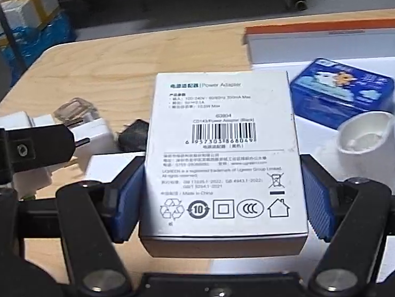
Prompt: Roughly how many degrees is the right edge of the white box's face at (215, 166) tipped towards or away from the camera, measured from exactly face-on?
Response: towards the camera by 4 deg

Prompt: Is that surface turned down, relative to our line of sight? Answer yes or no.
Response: no

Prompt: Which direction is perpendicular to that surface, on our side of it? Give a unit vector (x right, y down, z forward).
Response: [-0.10, -0.50, -0.86]

